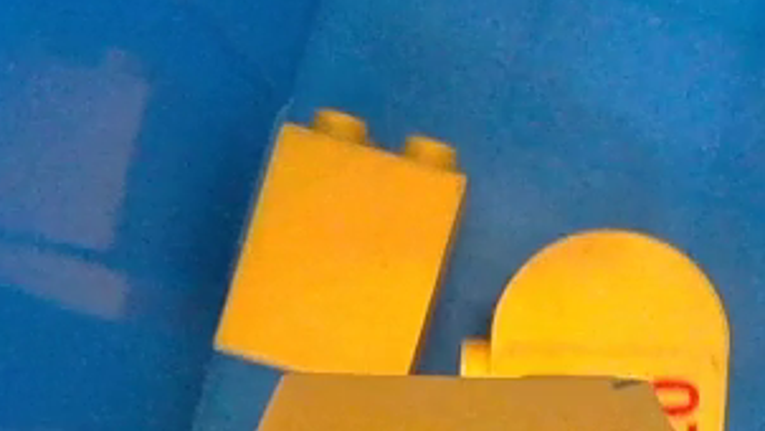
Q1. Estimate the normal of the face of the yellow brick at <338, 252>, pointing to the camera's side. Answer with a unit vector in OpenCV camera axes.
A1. [-0.07, -0.12, -0.99]

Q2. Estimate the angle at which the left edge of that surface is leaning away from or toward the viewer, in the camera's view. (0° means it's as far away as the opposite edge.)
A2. 7° away from the viewer

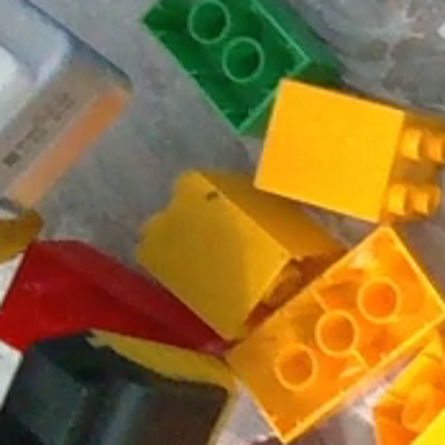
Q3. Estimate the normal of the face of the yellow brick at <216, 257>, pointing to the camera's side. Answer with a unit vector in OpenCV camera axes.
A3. [-0.56, 0.02, -0.83]

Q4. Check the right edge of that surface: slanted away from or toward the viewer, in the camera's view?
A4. toward the viewer

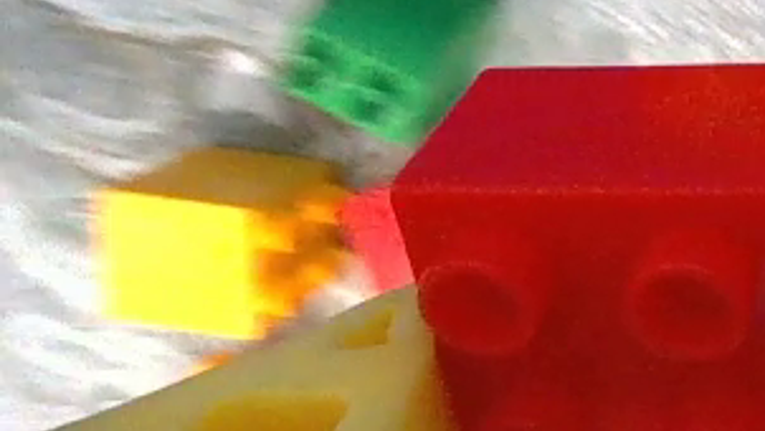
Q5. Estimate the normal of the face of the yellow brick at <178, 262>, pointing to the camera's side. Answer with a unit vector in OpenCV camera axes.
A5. [-0.49, 0.37, -0.79]

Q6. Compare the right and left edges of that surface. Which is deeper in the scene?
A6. the left edge

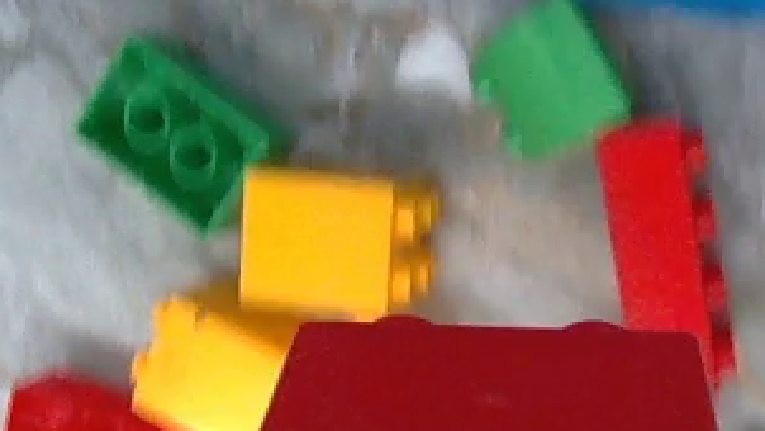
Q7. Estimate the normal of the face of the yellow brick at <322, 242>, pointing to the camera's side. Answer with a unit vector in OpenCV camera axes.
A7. [-0.31, 0.12, -0.94]

